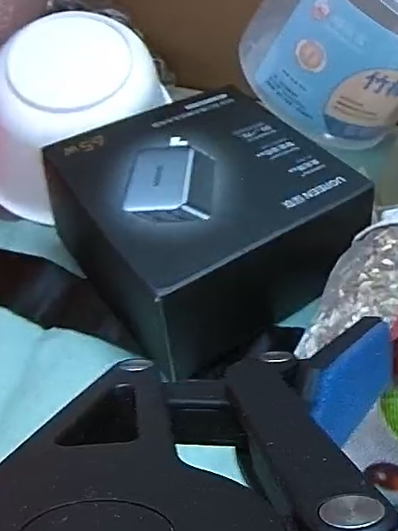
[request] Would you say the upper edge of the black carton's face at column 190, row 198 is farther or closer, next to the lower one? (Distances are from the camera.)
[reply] farther
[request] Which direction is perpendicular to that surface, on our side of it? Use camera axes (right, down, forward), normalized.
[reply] x=-0.05, y=-0.72, z=-0.69
